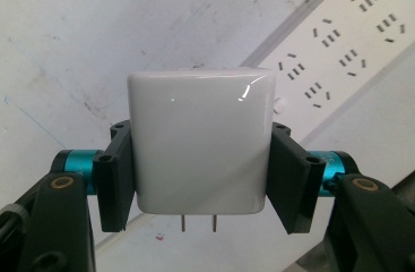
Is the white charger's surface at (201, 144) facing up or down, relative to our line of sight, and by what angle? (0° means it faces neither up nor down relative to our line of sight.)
Down by 18 degrees.

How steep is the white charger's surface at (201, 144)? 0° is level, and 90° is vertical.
4 degrees.

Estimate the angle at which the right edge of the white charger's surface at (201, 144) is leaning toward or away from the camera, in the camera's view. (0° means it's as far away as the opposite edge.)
Away from the camera by 4 degrees.

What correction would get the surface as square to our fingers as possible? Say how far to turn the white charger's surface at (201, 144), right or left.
Turn it right by 2 degrees.

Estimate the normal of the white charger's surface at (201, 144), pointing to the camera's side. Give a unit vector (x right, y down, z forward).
(0.08, 0.28, -0.96)

